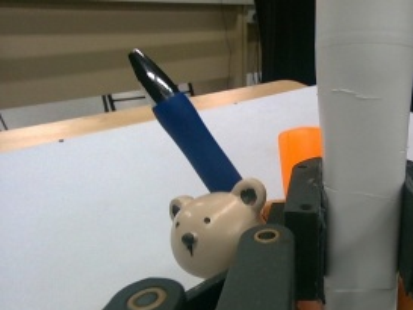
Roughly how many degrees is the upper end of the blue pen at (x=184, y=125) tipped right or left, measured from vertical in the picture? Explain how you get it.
Ends: upper (x=132, y=50); lower (x=229, y=190)
Result: 35° left
